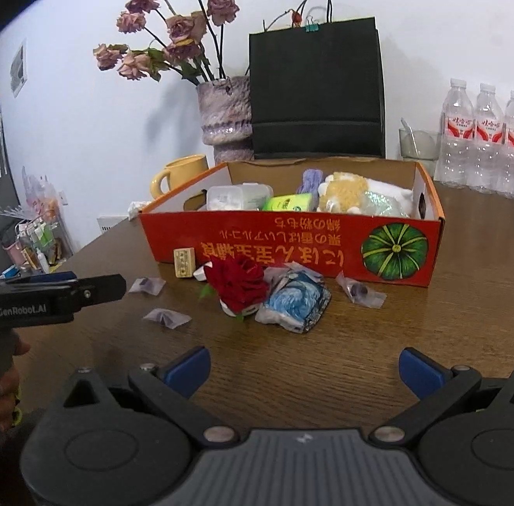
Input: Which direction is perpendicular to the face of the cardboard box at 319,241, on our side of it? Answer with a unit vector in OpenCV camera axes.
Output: [-0.38, 0.54, -0.75]
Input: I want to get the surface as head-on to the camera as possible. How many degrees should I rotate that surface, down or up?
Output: turn it 31 degrees up
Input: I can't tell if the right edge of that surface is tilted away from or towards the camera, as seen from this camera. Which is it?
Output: towards
